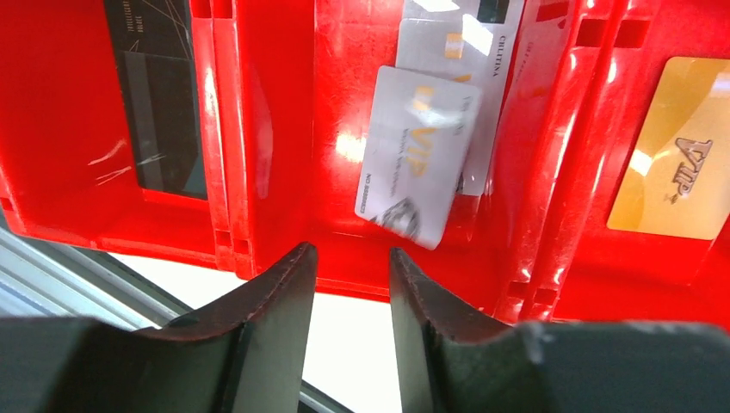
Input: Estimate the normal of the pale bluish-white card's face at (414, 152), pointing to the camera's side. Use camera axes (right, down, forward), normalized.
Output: x=-0.15, y=0.40, z=-0.91
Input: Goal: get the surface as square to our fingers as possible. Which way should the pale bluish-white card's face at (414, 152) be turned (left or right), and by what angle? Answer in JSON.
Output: {"turn": "right", "degrees": 9}
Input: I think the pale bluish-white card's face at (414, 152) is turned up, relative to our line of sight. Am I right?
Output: no
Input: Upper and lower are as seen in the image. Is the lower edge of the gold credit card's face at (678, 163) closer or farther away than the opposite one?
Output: farther away
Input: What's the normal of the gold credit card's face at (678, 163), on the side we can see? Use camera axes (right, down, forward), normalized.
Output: x=-0.19, y=0.39, z=-0.90
